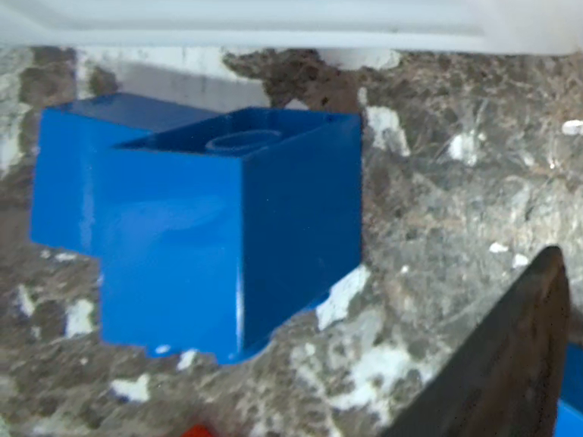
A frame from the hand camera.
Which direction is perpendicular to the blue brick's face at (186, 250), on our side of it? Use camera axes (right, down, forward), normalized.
[-0.67, 0.34, -0.66]
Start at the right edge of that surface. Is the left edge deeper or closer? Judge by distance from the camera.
Deeper.
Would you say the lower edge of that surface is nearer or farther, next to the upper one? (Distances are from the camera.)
Farther.
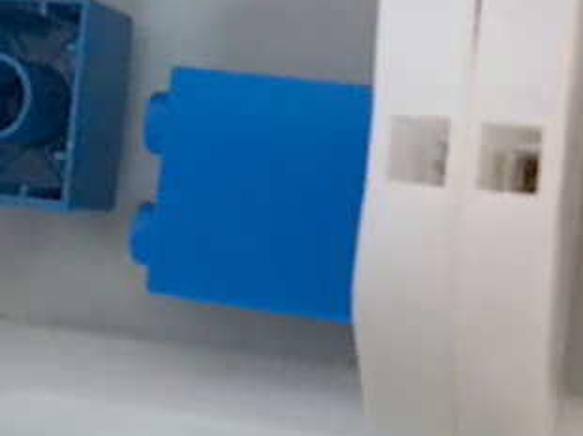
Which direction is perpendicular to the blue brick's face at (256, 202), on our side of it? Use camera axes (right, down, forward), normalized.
[-0.27, -0.01, -0.96]
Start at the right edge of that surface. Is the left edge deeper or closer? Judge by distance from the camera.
Deeper.
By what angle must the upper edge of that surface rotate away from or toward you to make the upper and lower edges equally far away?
Turn it 1 degree toward me.
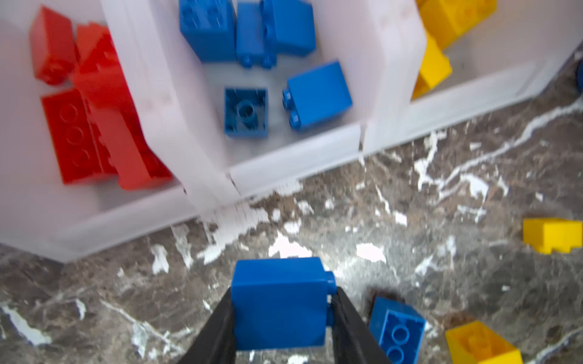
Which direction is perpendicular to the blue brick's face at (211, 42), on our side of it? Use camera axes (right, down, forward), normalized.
[0.05, 1.00, 0.02]
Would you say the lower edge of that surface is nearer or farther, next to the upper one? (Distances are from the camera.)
Farther.
